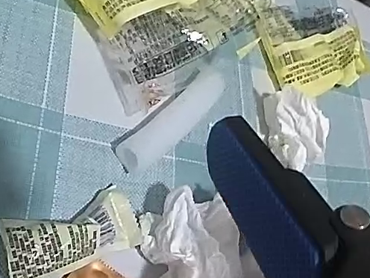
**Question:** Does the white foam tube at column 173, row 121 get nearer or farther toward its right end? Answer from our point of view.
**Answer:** farther

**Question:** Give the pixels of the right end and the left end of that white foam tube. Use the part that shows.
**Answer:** column 222, row 75 and column 122, row 165

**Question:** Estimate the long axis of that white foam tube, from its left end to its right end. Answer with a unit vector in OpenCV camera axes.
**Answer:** [0.56, -0.53, 0.63]

